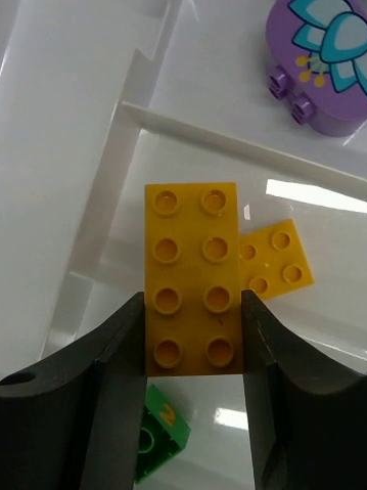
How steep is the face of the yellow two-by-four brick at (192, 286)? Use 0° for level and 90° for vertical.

16°

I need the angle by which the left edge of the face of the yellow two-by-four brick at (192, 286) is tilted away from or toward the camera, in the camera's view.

away by 1°

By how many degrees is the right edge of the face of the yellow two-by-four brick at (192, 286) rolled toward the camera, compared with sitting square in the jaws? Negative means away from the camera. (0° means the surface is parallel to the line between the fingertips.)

-2

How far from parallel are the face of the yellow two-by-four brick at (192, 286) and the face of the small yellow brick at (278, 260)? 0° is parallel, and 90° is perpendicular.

15°

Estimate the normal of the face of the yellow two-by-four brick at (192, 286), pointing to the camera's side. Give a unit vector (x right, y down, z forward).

x=-0.04, y=-0.17, z=-0.98

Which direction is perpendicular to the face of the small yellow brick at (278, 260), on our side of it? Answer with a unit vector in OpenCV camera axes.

x=-0.16, y=0.06, z=-0.99

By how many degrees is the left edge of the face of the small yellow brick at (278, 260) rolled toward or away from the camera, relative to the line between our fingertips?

away by 5°

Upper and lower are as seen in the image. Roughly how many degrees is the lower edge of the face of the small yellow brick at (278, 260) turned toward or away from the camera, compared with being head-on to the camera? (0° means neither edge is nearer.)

away by 5°

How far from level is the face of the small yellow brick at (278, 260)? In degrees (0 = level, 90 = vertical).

2°

